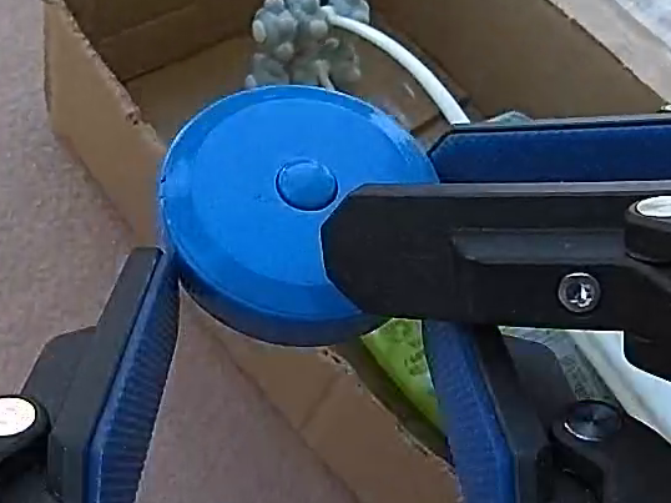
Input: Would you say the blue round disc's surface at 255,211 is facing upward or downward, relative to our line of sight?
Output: up
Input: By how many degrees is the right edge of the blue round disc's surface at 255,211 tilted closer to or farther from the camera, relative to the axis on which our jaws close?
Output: 7° farther
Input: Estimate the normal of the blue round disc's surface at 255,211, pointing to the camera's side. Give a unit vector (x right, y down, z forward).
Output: [0.17, -0.43, -0.88]
